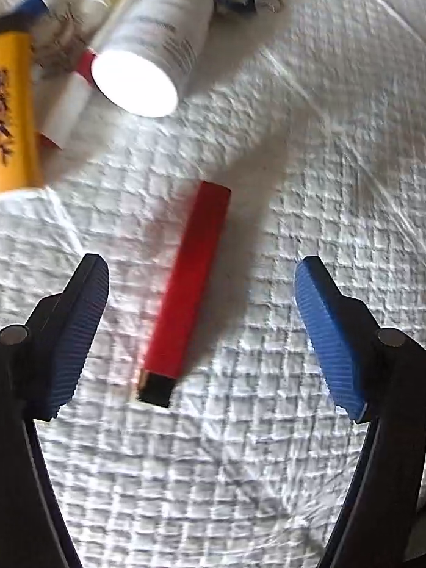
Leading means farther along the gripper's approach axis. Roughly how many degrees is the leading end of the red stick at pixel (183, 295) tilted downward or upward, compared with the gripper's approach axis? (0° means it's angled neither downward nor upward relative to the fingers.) Up by 51 degrees.
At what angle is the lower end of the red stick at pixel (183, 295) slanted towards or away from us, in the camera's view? Towards by 5 degrees.
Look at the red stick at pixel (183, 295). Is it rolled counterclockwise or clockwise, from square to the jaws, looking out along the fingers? CW.
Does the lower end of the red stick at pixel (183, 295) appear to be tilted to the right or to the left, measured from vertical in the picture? Left.
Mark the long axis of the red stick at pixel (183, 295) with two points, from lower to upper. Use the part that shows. (148, 404) and (218, 184)
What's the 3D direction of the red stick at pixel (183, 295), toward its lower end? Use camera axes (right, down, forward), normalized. x=-0.28, y=0.95, z=-0.13
